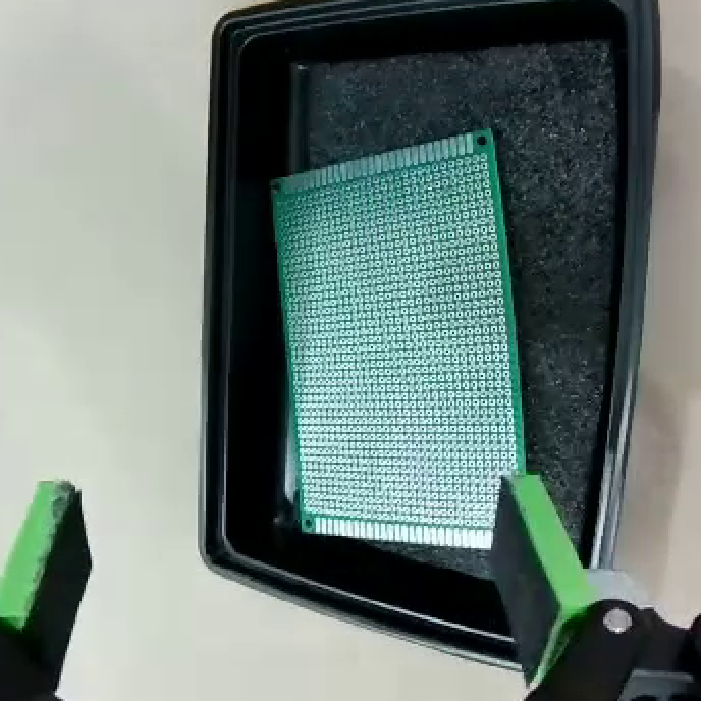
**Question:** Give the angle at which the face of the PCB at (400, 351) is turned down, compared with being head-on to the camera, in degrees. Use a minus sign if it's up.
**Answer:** 7

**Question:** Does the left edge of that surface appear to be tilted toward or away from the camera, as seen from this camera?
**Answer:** Away from the camera.

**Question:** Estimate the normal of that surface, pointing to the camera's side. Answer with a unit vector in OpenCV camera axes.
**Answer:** (-0.49, 0.11, -0.86)

